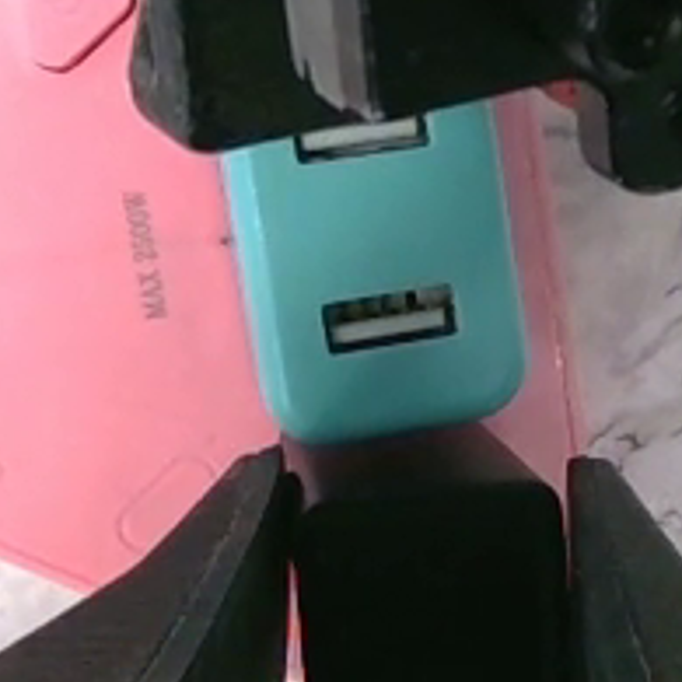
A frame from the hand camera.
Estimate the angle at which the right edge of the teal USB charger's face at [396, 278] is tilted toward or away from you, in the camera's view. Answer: 6 degrees away.
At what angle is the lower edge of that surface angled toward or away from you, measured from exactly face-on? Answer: 2 degrees away.
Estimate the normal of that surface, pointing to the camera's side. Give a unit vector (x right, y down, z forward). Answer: [0.06, 0.07, -1.00]
